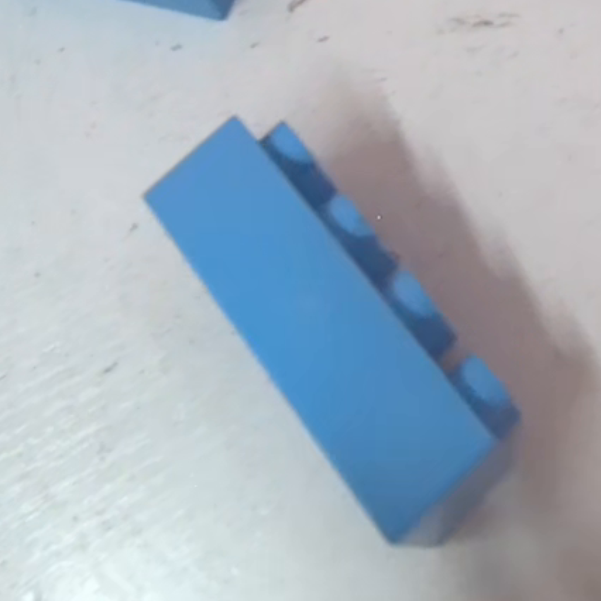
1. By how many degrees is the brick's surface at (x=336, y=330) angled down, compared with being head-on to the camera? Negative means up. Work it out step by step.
Normal (right, down, forward): x=-0.29, y=-0.22, z=-0.93
Result: -11
